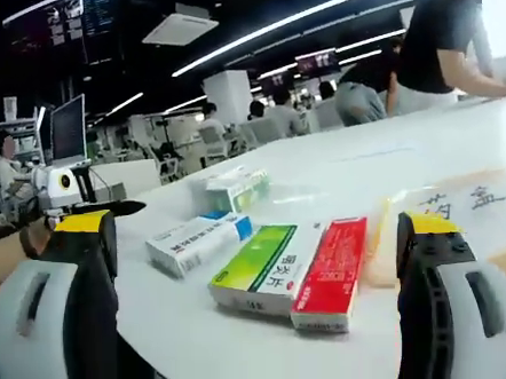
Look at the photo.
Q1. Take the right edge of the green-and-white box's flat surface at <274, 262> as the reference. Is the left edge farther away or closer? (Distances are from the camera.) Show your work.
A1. Normal (right, down, forward): x=-0.21, y=-0.94, z=-0.28
Result: farther away

